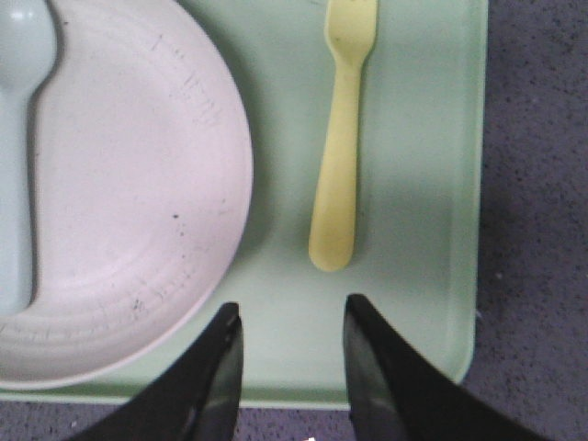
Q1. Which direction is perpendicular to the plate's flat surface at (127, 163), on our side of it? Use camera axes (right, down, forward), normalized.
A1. (0.04, 0.00, -1.00)

